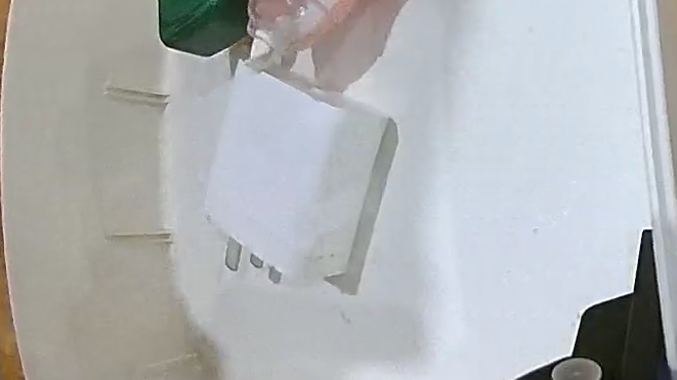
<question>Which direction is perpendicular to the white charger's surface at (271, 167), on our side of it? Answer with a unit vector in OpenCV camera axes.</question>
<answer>x=-0.62, y=0.01, z=-0.78</answer>
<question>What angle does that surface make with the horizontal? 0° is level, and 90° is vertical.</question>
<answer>1 degree.</answer>
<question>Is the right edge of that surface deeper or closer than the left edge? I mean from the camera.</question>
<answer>Closer.</answer>
